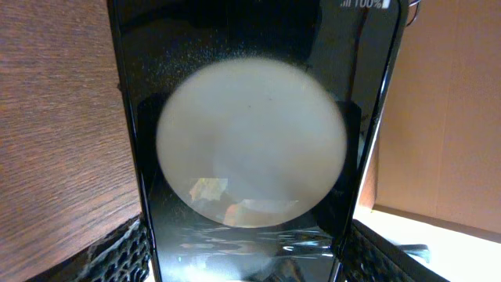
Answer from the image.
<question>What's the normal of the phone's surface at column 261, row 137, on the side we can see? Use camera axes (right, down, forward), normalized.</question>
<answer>[0.01, 0.38, -0.93]</answer>
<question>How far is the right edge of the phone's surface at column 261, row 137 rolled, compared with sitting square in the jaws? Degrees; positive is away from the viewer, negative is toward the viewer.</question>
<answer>1</answer>
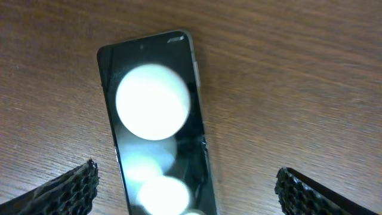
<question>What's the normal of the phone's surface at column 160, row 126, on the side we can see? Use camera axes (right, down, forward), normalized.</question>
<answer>[-0.10, 0.09, -0.99]</answer>
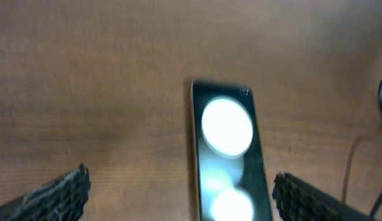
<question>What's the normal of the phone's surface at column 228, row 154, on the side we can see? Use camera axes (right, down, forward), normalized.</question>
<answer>[0.33, -0.34, -0.88]</answer>
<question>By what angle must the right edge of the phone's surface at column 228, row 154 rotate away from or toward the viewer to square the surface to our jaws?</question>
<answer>Turn it toward the viewer by 18°</answer>
